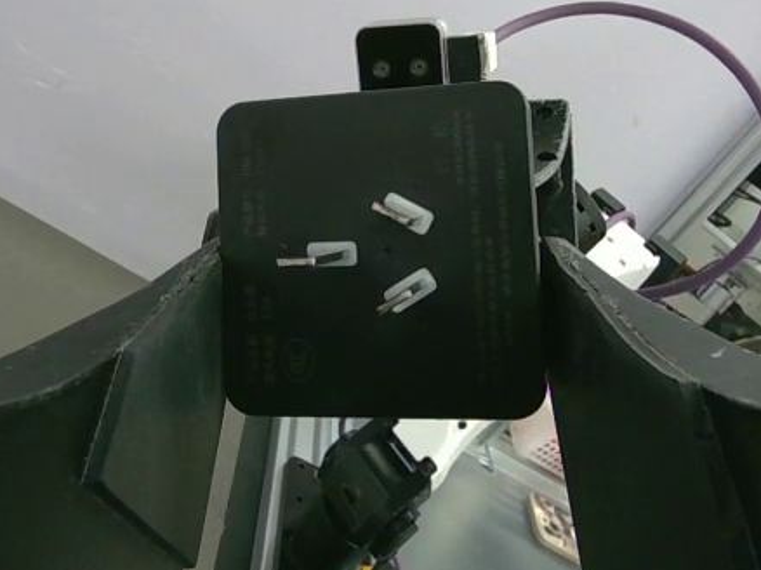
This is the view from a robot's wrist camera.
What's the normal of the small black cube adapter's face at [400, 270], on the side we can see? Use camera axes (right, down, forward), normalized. (-0.14, 0.15, -0.98)
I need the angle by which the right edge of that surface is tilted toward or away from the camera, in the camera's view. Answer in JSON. {"direction": "toward", "degrees": 7}
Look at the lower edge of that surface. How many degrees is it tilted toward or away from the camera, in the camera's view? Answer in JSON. {"direction": "away", "degrees": 8}
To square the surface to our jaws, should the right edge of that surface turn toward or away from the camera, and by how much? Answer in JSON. {"turn": "away", "degrees": 7}
